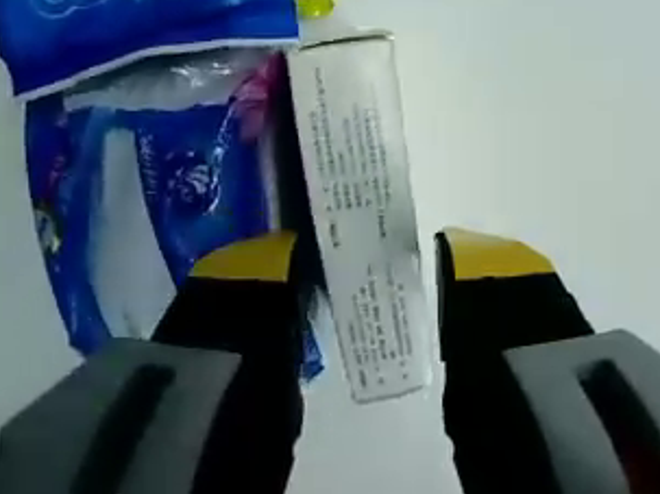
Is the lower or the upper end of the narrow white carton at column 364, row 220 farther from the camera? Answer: lower
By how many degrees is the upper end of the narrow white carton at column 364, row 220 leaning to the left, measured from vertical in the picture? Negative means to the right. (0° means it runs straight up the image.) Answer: 10
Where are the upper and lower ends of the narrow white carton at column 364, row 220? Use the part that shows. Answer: column 334, row 38 and column 398, row 398
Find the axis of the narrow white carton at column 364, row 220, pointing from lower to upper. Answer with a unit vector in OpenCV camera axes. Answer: (-0.17, -0.90, -0.40)
